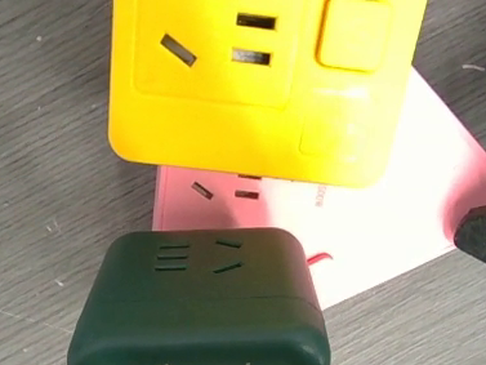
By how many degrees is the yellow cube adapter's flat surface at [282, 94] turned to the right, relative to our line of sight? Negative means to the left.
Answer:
10
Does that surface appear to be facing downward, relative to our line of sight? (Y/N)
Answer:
Y
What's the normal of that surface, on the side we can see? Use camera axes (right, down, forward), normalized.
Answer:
(0.11, 0.30, -0.95)
